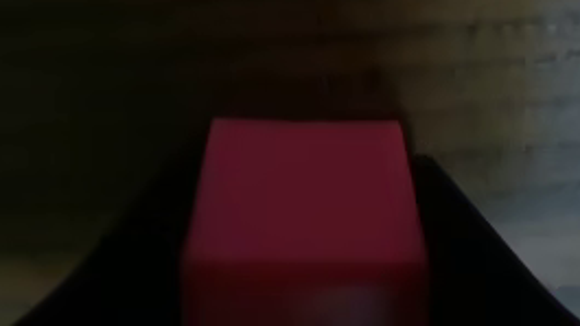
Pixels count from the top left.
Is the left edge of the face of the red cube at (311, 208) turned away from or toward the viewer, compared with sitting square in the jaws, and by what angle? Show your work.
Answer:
Normal (right, down, forward): [0.05, -0.76, -0.65]
Line between the fingertips: [1.00, 0.03, -0.07]
Result: Toward by 4°.
